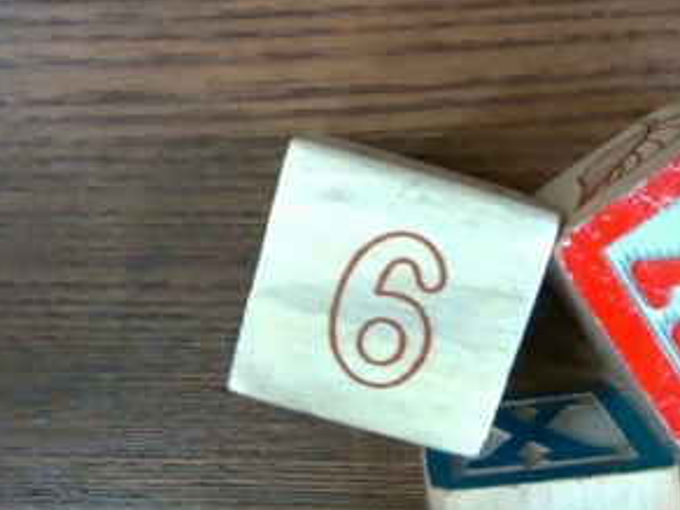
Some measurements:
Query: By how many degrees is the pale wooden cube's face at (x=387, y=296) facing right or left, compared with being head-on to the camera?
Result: 0 degrees
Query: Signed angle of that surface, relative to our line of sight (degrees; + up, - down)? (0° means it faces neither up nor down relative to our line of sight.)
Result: -13
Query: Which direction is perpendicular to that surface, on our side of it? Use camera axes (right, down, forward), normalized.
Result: (-0.07, 0.17, -0.98)
